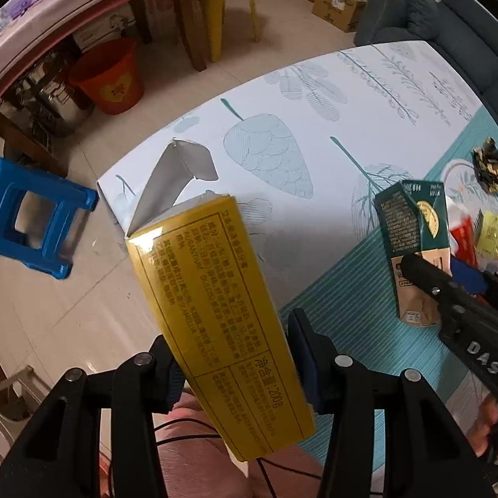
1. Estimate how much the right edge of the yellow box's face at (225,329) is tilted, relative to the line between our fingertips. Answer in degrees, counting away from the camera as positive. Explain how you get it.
Normal (right, down, forward): (0.09, 0.03, -1.00)
Line between the fingertips: (1.00, 0.01, 0.05)
Result: 2
